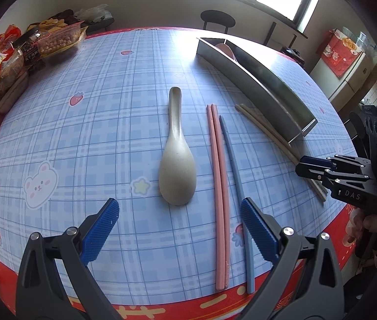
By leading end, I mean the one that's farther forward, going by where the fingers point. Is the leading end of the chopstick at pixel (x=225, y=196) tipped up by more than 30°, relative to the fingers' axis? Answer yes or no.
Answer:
Yes.
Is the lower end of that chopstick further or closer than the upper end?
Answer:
Closer.
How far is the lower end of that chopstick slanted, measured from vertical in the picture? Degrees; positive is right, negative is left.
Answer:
4
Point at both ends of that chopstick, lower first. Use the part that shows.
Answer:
(x=226, y=288) and (x=213, y=103)
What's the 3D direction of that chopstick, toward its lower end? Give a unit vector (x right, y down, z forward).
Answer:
x=0.02, y=0.91, z=-0.42
